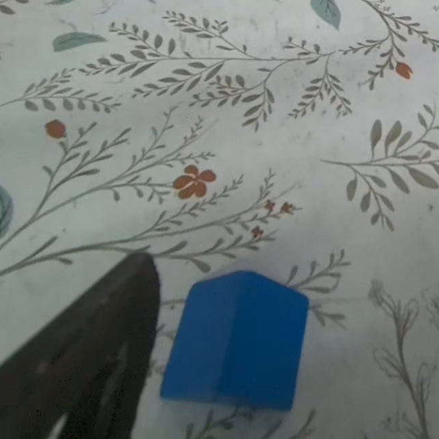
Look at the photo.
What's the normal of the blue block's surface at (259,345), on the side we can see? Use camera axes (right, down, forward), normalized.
[0.54, -0.16, -0.82]

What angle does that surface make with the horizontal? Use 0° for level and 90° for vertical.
43 degrees

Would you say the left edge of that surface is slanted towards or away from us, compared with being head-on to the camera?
towards

